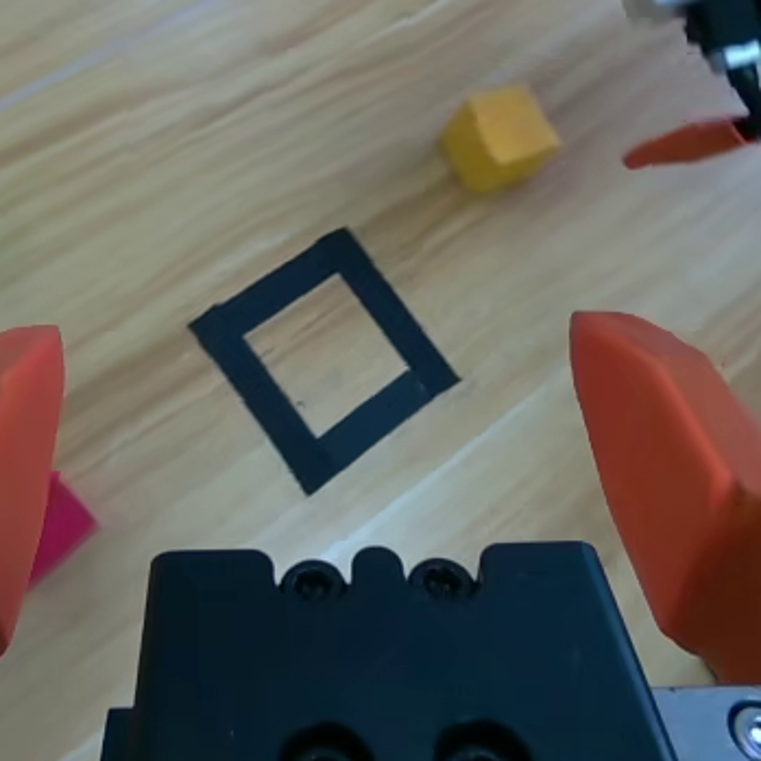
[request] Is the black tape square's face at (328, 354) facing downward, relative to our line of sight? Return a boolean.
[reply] False
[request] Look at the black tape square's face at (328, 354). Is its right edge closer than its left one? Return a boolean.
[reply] False
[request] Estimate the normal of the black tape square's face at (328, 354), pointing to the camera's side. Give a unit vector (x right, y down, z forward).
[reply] (0.28, -0.23, -0.93)
